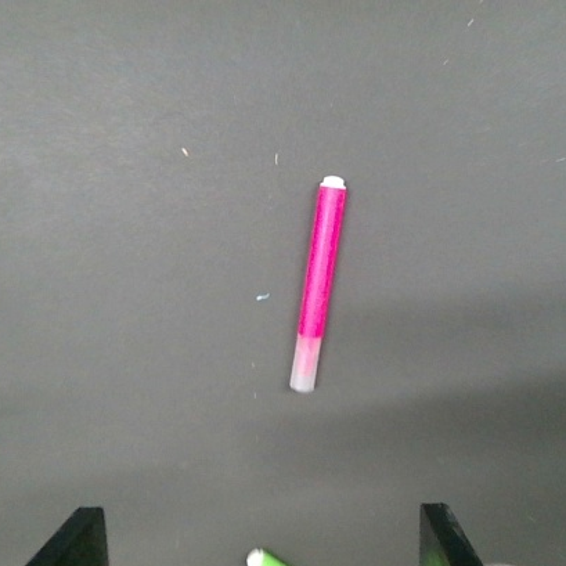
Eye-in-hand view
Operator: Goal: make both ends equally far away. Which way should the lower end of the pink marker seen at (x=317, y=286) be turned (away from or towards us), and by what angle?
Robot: Turn it 7° towards us
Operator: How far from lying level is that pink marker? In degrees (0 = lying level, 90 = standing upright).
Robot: 0°
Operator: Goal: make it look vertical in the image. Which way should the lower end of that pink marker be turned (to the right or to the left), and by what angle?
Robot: Turn it 9° right
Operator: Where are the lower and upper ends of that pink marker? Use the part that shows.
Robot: (x=300, y=392) and (x=335, y=176)
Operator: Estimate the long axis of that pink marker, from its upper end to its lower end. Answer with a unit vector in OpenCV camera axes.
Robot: (-0.15, 0.98, 0.12)
